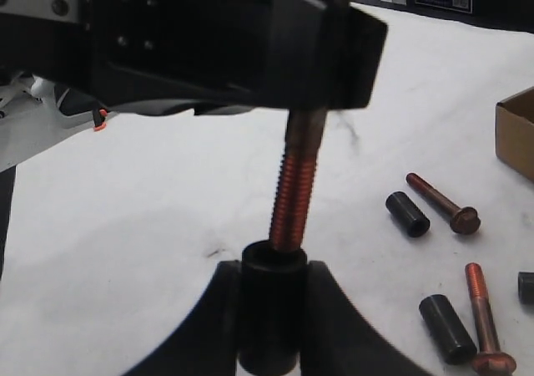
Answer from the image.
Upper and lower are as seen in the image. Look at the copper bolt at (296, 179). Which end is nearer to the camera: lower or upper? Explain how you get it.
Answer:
Ends: upper (309, 106); lower (283, 252)
Axis, lower to upper (right, down, forward): x=0.14, y=-0.90, z=-0.42
Result: upper
